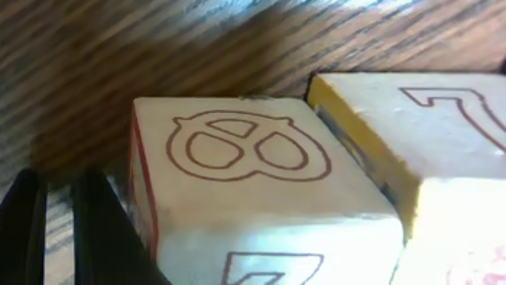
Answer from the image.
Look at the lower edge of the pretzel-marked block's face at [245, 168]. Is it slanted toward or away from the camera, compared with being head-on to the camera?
Toward the camera

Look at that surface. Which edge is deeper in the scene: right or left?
The right edge

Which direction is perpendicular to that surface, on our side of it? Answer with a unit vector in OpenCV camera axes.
(0.14, -0.80, -0.58)

